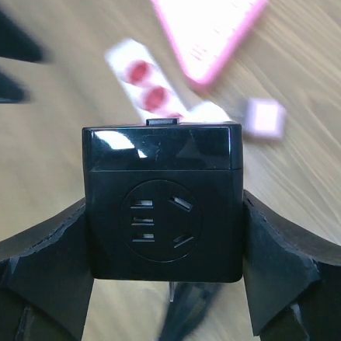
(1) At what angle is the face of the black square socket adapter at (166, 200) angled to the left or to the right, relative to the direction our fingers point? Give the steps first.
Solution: Normal (right, down, forward): x=-0.13, y=0.13, z=-0.98
Fingers: x=0.02, y=-0.79, z=0.61
Result: left by 7 degrees
